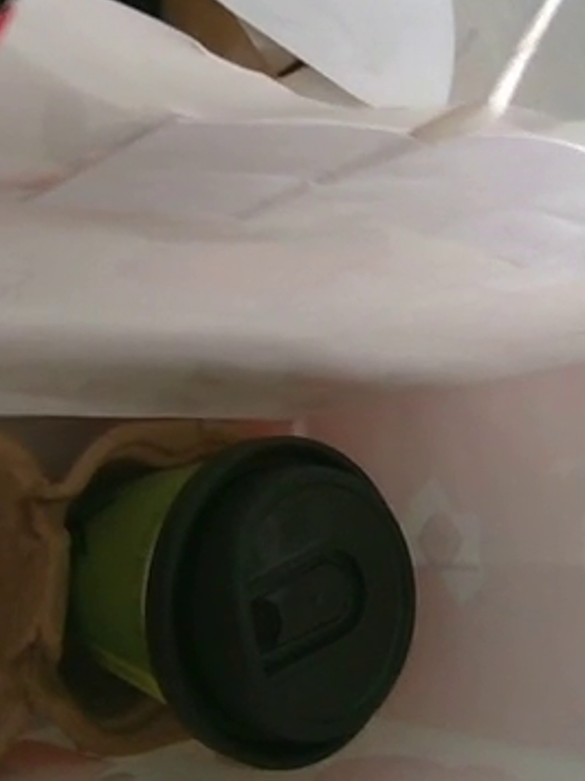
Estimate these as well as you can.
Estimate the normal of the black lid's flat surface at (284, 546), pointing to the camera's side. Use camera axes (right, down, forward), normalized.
(0.60, -0.09, -0.79)

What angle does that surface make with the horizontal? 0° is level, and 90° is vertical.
3 degrees

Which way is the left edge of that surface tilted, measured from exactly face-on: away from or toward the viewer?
Toward

